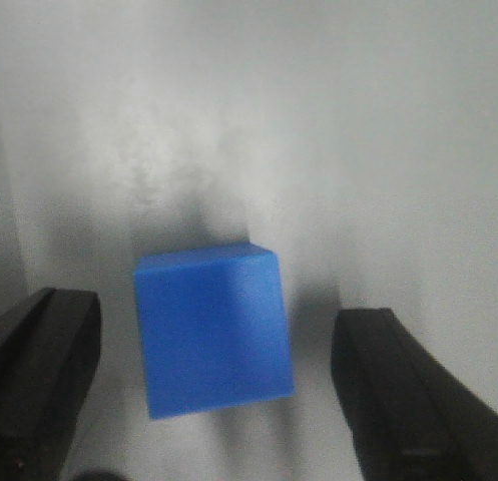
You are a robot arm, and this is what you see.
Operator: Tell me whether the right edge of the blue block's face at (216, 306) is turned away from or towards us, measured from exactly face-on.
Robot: Away
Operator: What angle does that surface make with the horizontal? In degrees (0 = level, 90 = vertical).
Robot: 2°
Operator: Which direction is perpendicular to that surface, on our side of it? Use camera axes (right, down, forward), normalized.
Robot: (0.22, 0.06, -0.97)
